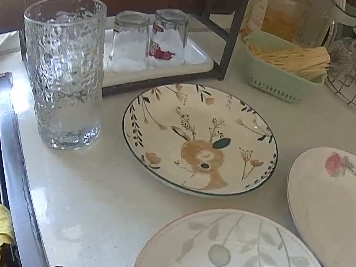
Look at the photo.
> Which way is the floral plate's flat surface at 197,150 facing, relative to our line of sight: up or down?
up
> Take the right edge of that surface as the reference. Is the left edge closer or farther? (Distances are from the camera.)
closer
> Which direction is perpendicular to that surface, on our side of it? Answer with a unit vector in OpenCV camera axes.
x=0.18, y=-0.71, z=-0.68
